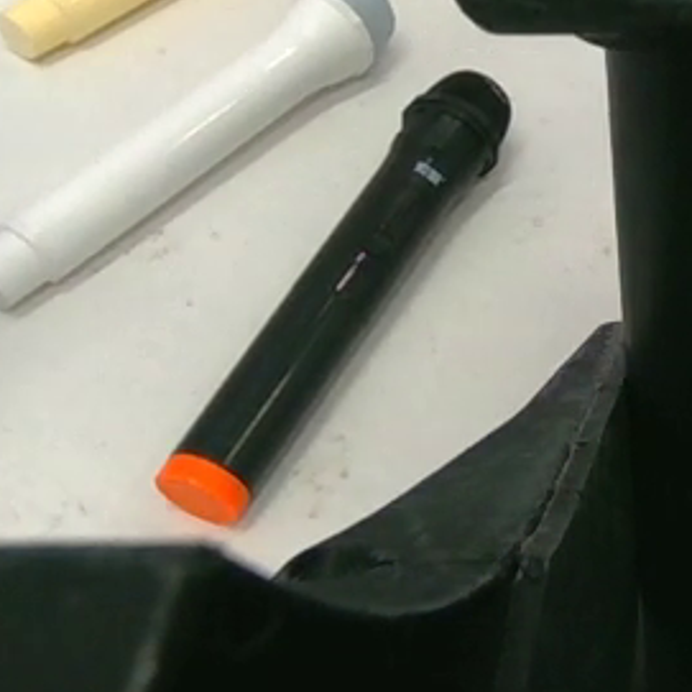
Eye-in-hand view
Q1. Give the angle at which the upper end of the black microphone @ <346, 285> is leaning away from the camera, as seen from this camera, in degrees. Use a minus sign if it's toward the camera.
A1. 30

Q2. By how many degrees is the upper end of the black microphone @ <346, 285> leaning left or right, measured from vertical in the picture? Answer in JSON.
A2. {"direction": "right", "degrees": 35}

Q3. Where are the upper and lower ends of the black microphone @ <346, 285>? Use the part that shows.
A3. <490, 79> and <188, 511>

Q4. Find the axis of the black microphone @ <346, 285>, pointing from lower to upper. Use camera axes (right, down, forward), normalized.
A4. (0.48, -0.76, 0.43)

